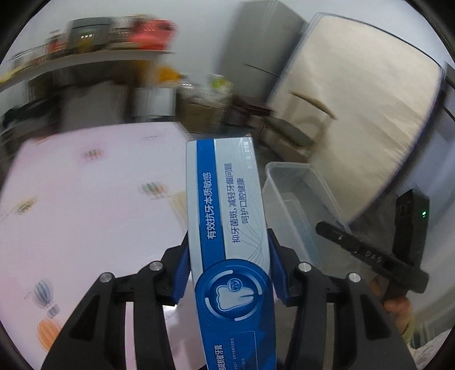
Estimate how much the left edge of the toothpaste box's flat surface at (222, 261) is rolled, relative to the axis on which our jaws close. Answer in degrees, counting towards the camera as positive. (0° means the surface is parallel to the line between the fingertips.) 0
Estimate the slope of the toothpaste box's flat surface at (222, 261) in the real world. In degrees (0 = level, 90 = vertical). 31°
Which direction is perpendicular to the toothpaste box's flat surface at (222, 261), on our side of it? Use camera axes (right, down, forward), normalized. [0.01, -0.40, -0.92]
